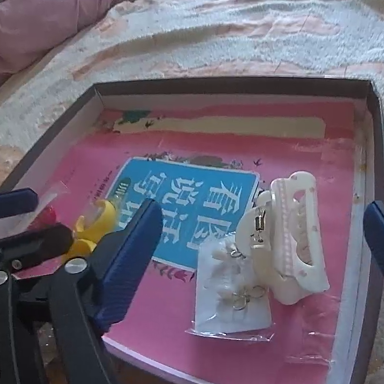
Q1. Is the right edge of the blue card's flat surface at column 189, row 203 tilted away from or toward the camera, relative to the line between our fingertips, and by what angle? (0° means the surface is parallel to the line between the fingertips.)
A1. Toward by 8°.

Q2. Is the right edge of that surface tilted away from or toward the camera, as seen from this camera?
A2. Toward.

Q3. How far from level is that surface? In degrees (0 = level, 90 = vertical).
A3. 1°.

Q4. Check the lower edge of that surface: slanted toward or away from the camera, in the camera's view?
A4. Toward.

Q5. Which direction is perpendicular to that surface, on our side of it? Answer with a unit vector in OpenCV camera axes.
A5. (-0.31, -0.59, -0.75)

